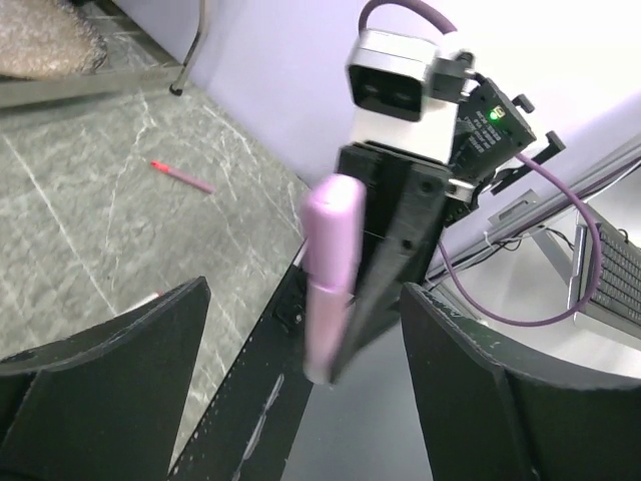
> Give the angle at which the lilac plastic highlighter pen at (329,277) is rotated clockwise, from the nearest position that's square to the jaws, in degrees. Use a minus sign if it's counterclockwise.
3
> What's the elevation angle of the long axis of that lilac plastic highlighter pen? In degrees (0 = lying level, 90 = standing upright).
54°
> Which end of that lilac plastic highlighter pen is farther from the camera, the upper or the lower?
lower
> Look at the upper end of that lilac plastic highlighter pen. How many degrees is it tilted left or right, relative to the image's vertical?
5° right
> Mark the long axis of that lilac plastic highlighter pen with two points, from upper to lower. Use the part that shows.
(339,174) and (320,383)
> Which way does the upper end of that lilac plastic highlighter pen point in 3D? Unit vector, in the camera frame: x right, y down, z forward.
(0.05, -0.79, -0.61)
